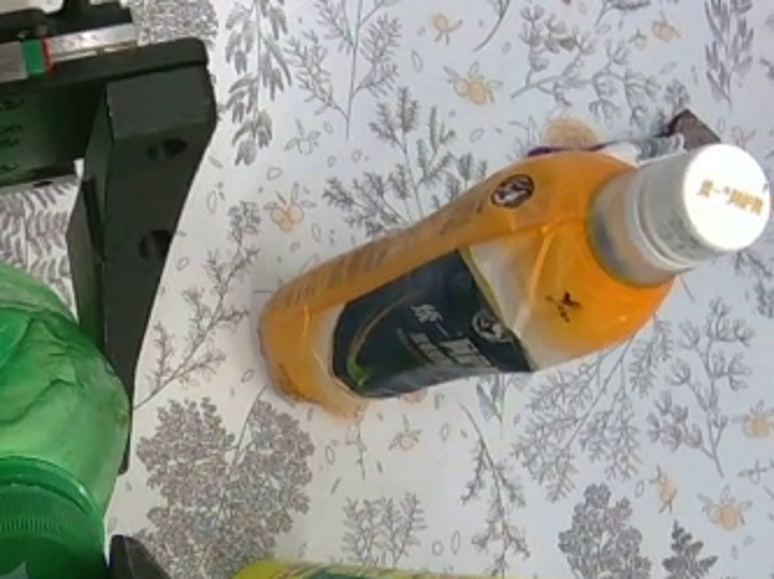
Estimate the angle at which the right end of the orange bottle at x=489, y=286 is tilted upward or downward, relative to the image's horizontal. up by 22 degrees
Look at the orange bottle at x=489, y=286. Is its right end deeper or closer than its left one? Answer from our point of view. closer
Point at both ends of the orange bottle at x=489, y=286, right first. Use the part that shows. x=764, y=174 and x=271, y=375
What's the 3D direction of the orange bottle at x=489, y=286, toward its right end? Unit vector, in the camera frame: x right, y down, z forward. (0.58, -0.28, -0.77)
